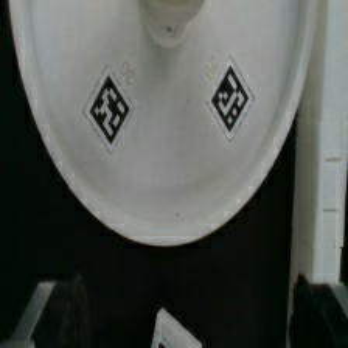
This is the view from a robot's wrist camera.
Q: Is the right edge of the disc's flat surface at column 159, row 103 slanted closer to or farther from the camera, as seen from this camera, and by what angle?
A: 0 degrees
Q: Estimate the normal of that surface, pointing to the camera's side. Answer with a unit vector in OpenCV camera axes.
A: x=0.05, y=0.15, z=-0.99
